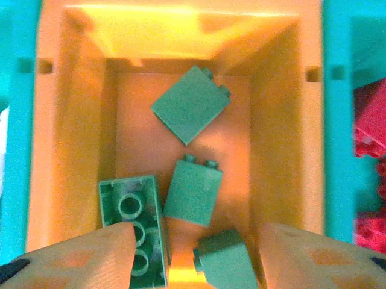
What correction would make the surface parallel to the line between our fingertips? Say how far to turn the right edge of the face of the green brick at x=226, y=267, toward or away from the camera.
Turn it 1° away from the camera.

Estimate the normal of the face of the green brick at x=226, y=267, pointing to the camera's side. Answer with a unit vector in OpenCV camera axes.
(-0.04, -0.09, -0.99)

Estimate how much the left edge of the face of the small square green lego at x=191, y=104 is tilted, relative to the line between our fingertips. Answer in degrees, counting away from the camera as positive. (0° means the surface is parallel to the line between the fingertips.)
-4

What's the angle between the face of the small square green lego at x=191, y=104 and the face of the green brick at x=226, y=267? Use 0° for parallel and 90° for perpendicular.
6°.

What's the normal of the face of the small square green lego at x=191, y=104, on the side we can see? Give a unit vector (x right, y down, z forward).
(0.05, -0.05, -1.00)

